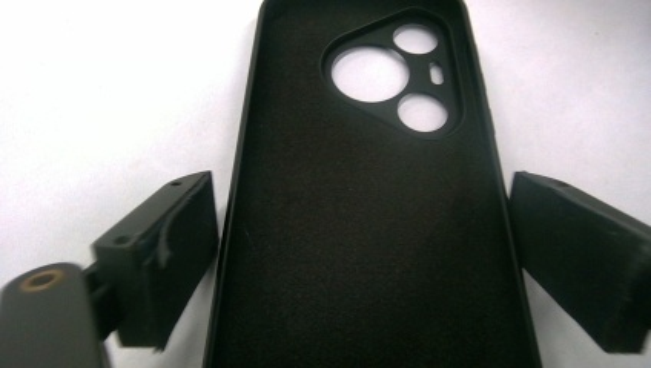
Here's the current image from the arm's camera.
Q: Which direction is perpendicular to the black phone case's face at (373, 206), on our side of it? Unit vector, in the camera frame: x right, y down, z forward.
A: (0.00, -0.43, -0.90)
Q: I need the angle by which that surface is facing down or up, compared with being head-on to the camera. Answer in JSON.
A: {"direction": "up", "degrees": 22}
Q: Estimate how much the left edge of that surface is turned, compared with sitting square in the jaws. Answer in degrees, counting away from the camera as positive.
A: 0
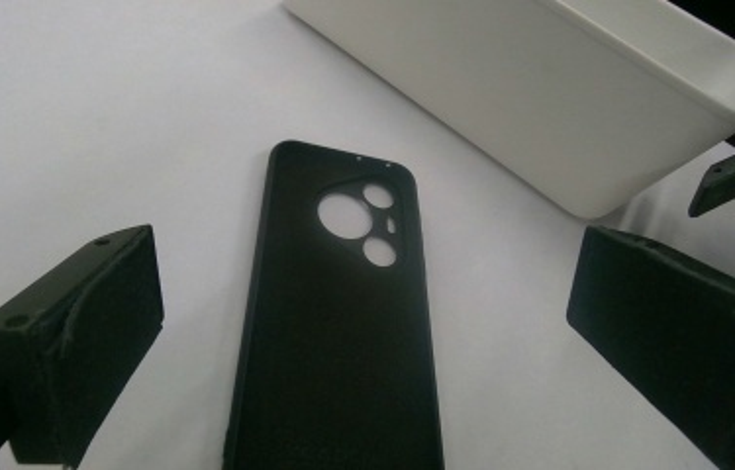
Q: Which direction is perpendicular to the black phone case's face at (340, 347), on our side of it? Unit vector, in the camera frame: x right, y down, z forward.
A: (0.35, -0.55, -0.76)
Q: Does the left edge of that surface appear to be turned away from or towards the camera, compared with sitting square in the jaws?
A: towards
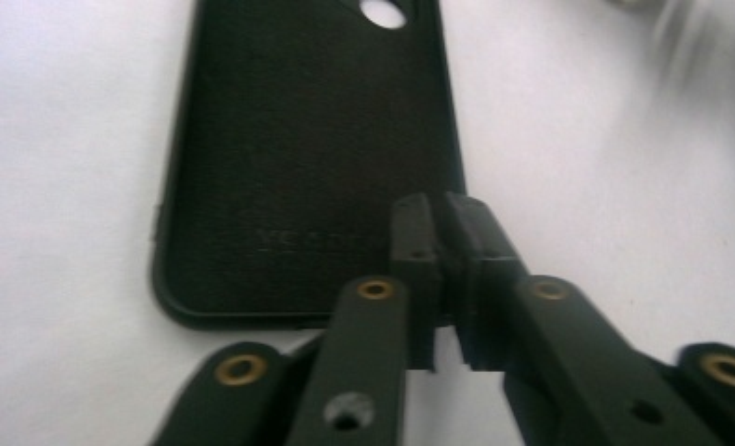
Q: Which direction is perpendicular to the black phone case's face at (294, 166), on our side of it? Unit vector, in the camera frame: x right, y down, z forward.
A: (0.27, -0.38, -0.88)
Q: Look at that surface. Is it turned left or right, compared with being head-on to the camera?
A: right
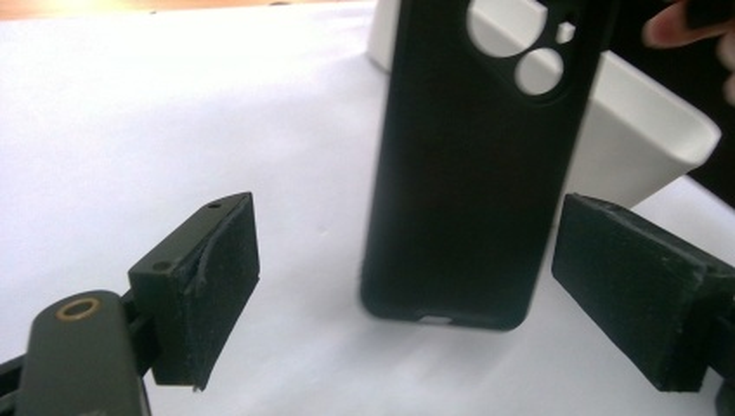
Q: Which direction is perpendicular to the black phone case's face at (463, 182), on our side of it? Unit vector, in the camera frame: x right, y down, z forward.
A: (0.01, 0.27, -0.96)
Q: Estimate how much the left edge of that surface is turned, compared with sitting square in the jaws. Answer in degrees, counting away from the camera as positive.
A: -1
